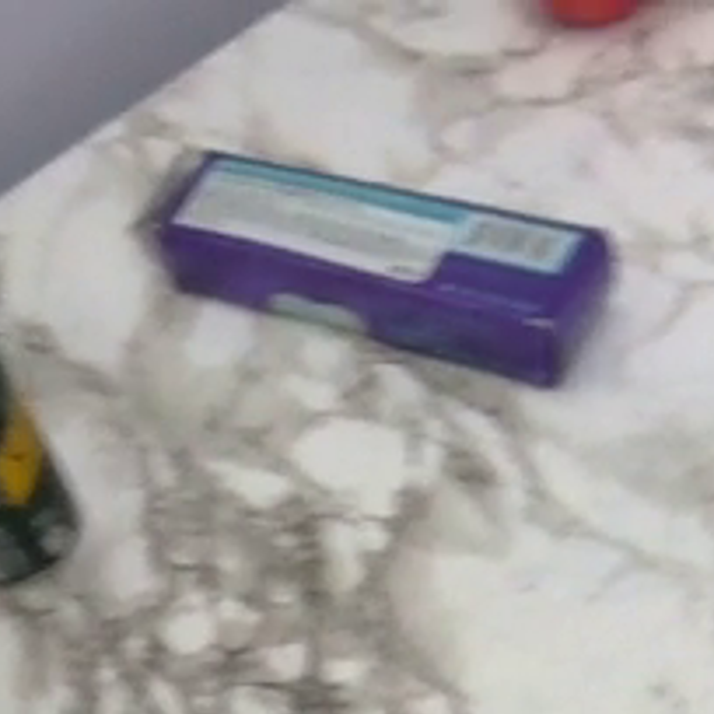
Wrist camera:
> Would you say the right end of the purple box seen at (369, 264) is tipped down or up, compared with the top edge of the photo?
Down.
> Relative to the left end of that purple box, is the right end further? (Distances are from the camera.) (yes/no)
No.
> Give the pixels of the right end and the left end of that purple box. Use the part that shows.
(595, 320) and (149, 210)
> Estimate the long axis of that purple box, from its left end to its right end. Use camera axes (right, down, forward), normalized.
x=0.86, y=0.26, z=-0.43
